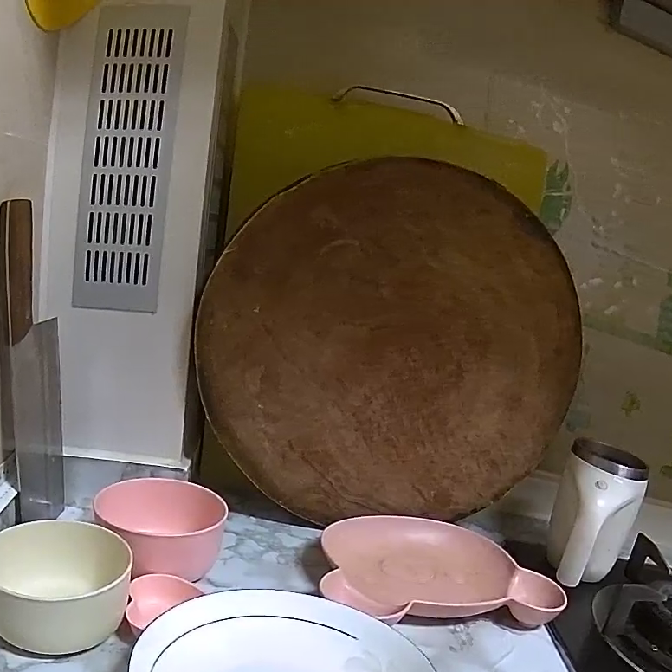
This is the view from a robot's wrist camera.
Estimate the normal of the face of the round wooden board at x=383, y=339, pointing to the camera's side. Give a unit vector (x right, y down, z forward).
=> (0.18, 0.22, -0.96)
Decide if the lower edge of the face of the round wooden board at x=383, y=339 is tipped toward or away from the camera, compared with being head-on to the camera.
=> Away
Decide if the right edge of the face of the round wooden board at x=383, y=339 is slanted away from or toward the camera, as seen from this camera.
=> Away
